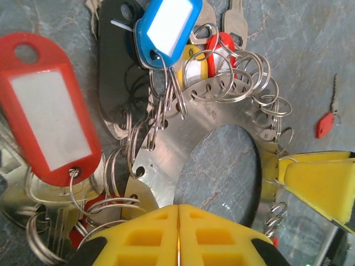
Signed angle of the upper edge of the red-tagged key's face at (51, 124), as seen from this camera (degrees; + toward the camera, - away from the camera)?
5

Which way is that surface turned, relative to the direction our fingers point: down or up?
Up.

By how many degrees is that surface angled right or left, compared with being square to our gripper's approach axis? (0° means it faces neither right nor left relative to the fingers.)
43° right.

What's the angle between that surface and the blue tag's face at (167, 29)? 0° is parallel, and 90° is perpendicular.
3°.

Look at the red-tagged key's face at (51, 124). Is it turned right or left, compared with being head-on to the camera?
Right.

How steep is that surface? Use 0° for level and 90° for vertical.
0°.

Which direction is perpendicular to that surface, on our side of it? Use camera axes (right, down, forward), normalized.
x=0.65, y=0.11, z=-0.75

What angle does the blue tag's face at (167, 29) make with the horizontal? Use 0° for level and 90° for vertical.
3°.

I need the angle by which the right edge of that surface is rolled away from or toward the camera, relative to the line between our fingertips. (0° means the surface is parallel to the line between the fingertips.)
39° away.

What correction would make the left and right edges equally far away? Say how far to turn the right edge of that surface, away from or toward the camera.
Turn it 37° toward the camera.

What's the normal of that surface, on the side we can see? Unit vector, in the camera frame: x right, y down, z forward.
x=0.61, y=0.08, z=-0.78

